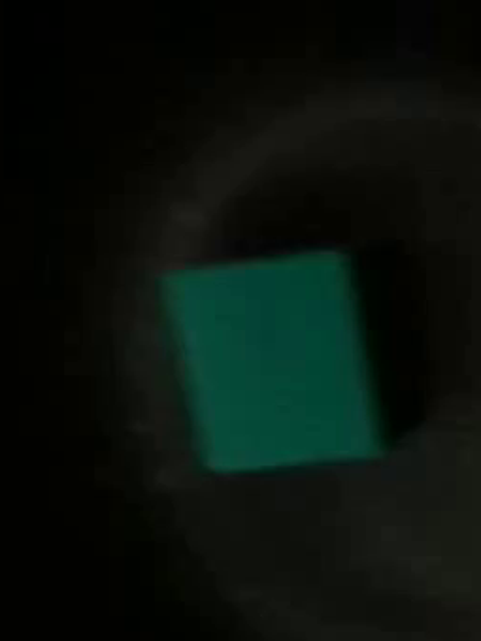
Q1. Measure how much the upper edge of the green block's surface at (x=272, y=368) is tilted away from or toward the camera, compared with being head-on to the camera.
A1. 6 degrees toward the camera

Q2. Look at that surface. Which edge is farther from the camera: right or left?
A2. the left edge

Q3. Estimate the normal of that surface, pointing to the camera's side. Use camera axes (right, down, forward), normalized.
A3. x=-0.24, y=0.06, z=-0.97

